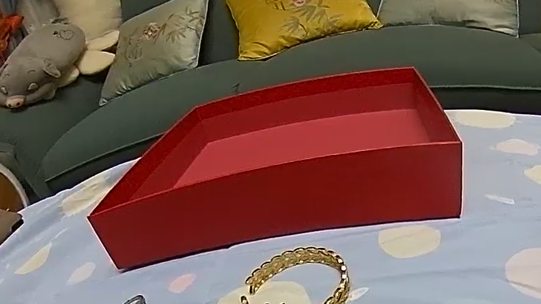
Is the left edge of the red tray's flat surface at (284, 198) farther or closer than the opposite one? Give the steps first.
Normal (right, down, forward): [-0.17, 0.39, -0.90]
Result: farther
